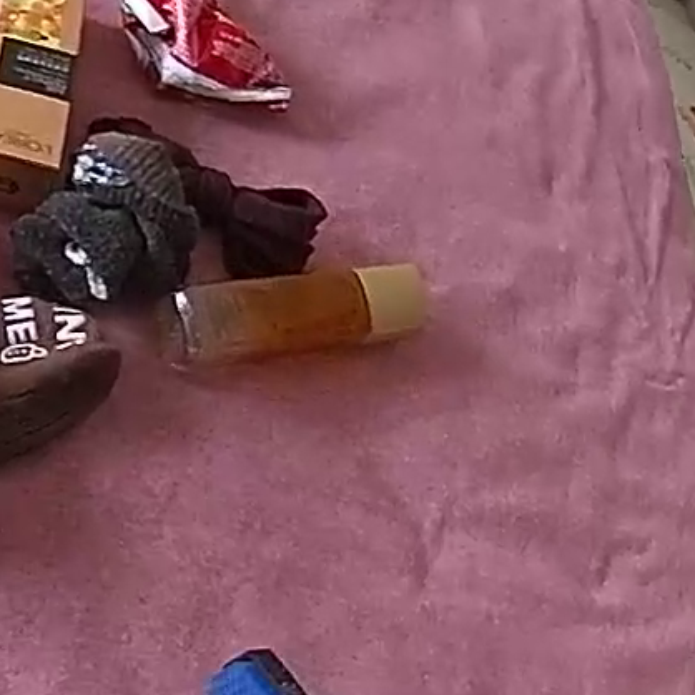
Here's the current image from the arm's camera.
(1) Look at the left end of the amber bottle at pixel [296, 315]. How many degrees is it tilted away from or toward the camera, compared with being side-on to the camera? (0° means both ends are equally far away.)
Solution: toward by 35°
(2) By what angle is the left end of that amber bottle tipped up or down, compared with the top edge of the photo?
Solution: down by 8°
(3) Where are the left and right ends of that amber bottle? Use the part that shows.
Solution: [164, 333] and [427, 297]
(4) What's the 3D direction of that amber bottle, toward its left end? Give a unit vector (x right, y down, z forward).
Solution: x=-0.79, y=0.12, z=-0.60
